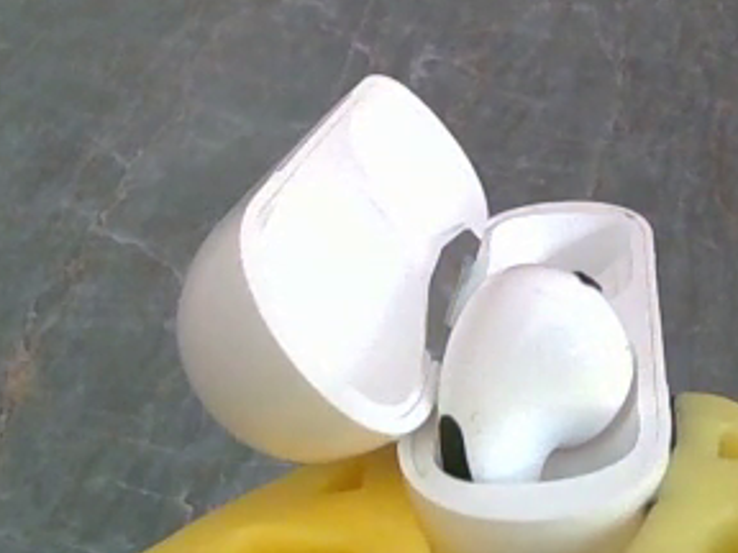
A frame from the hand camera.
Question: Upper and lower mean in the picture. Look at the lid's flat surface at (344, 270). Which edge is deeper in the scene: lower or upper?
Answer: Upper.

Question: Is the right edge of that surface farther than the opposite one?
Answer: Yes.

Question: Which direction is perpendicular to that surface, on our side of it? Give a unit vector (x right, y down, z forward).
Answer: (0.74, -0.54, -0.41)

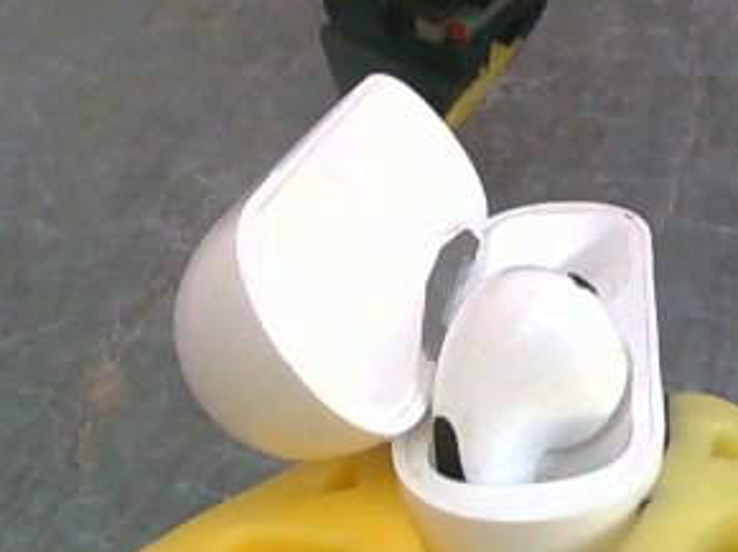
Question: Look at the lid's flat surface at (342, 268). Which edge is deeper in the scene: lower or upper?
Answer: Upper.

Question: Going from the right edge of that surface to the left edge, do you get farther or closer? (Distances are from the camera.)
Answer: Closer.

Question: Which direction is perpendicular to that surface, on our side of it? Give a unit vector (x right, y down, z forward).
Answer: (0.66, -0.44, -0.61)

